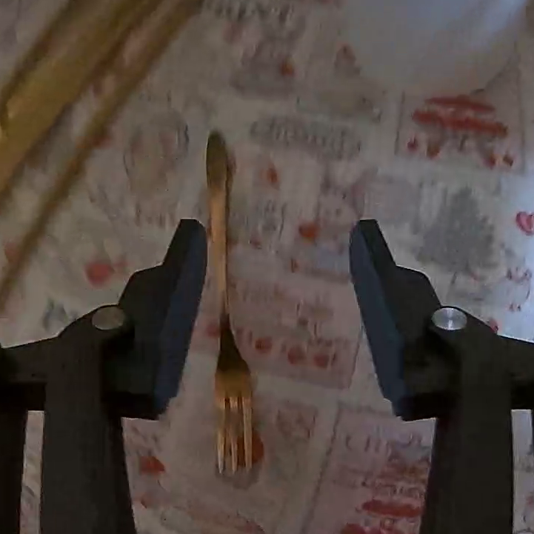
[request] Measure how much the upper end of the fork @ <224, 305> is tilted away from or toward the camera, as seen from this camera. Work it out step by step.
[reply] Ends: upper <214, 133>; lower <242, 473>
Axis, lower to upper (right, down, forward): (-0.11, -0.95, 0.31)
Result: away by 16 degrees
